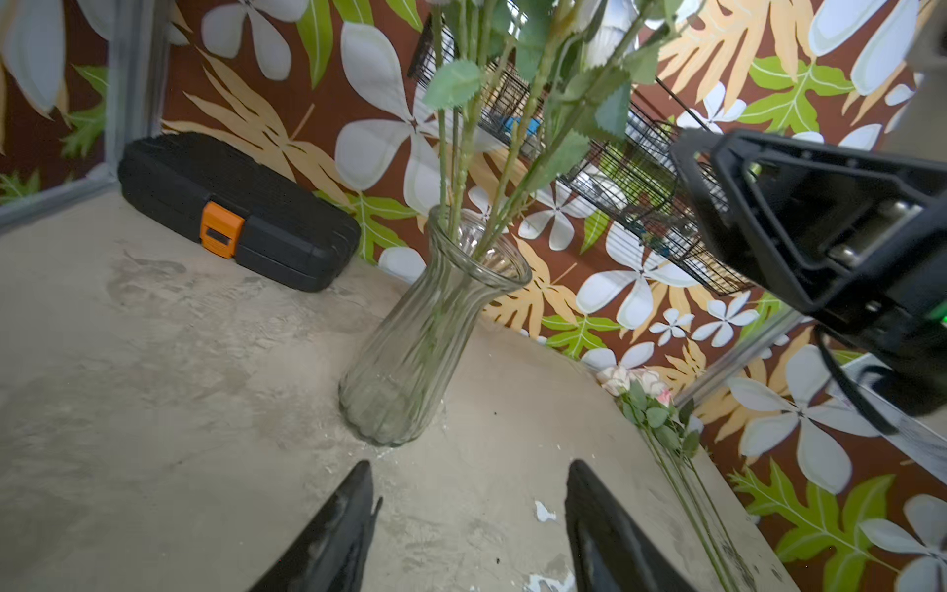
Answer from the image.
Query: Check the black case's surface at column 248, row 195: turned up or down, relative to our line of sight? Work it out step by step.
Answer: Normal (right, down, forward): [0.52, -0.73, -0.45]
Result: up
